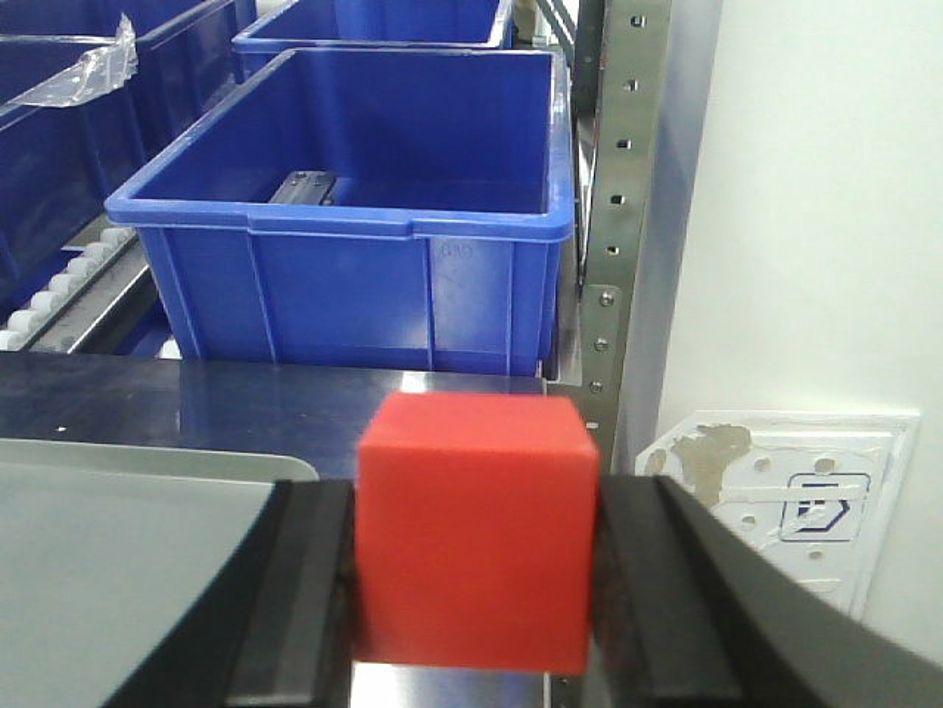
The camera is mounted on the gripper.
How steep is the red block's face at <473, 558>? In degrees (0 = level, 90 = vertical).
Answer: 75°.
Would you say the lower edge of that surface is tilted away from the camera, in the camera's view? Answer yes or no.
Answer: Yes.
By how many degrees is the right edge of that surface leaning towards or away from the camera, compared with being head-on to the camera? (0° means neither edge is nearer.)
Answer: 3° away.
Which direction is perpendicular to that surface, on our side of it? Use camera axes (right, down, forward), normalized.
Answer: (0.04, 0.23, -0.97)
